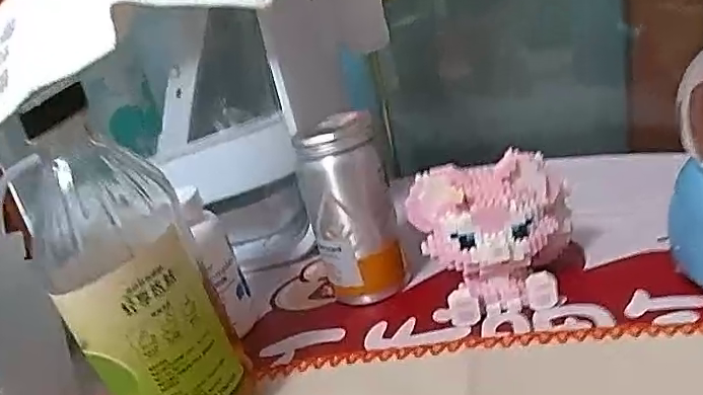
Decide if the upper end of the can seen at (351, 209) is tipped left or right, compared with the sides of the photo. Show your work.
Ends: upper (329, 115); lower (374, 303)
Result: Left.
